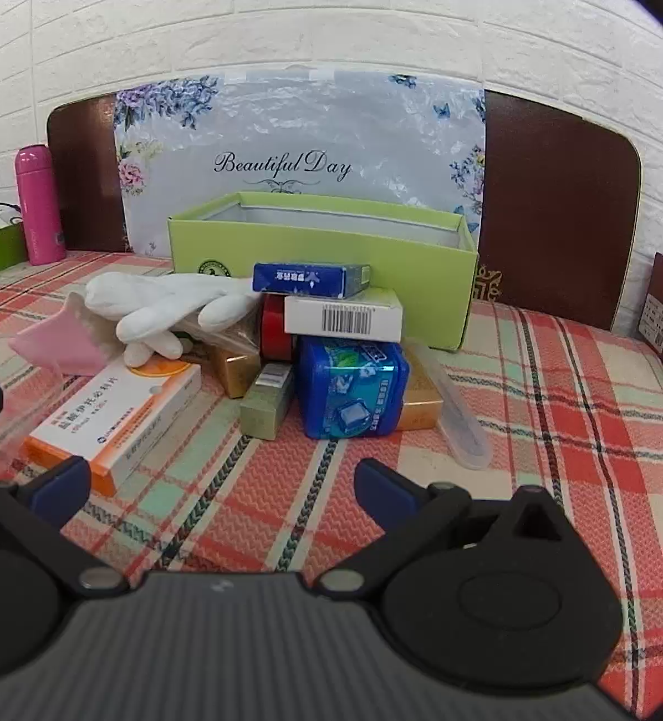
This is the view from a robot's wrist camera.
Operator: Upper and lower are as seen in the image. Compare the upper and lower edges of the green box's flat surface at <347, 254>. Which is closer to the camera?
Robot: the upper edge
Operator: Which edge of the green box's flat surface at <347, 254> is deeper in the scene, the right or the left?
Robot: the left edge
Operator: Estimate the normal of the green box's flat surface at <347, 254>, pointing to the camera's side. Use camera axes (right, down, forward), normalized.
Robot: (-0.25, 0.53, -0.81)
